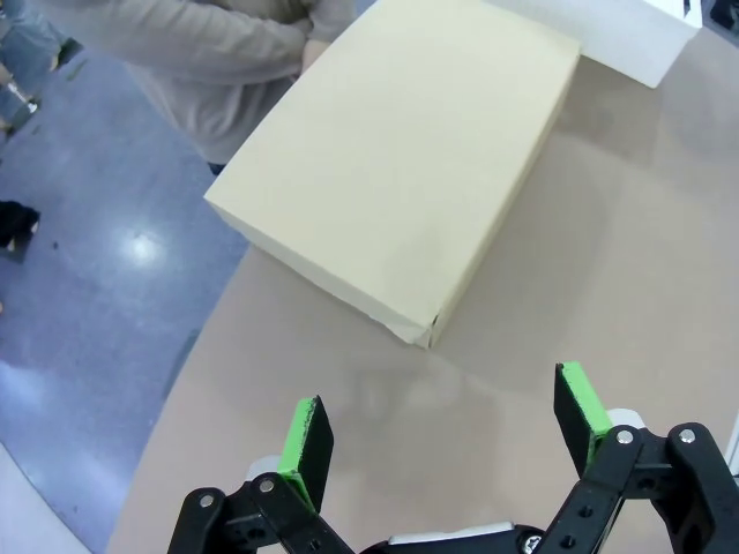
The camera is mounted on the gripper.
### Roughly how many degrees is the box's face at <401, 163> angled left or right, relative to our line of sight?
Left by 2 degrees

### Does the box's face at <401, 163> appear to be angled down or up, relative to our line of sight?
Up

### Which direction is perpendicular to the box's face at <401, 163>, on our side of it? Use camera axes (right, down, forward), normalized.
x=-0.10, y=-0.27, z=-0.96

